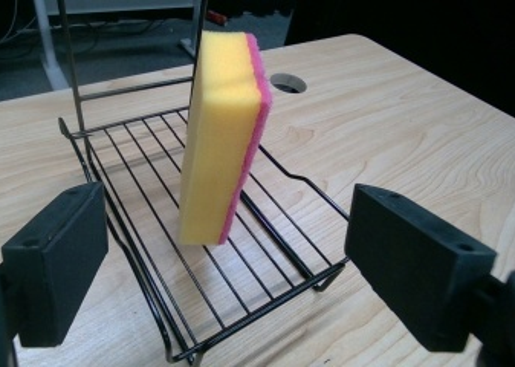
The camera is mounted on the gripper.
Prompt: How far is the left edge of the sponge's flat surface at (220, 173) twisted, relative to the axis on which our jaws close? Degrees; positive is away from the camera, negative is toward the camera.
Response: 6

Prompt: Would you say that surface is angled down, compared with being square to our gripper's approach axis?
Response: yep

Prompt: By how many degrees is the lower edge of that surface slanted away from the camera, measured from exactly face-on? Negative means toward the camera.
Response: 43

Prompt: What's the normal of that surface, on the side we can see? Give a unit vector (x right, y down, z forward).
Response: x=0.02, y=0.70, z=-0.71

